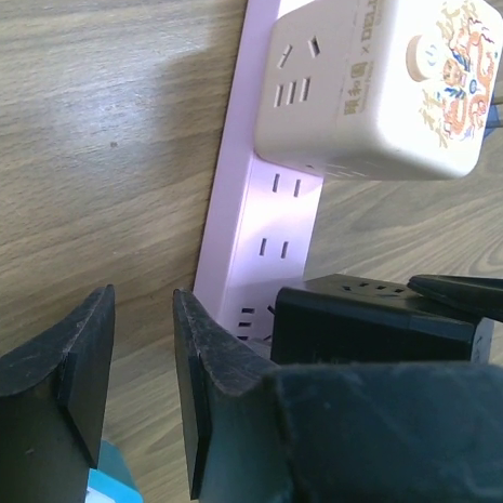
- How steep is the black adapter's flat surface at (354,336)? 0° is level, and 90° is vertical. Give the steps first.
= Normal (right, down, forward): [-0.51, 0.07, -0.86]
Up: [0.58, 0.18, -0.79]
Result: 67°.
